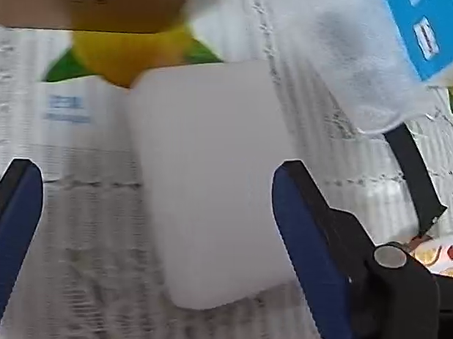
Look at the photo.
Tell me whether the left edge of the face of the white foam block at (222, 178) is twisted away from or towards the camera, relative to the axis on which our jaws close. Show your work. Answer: Normal (right, down, forward): (0.37, -0.18, -0.91)
Line between the fingertips: (0.99, -0.02, 0.16)
Result: towards the camera
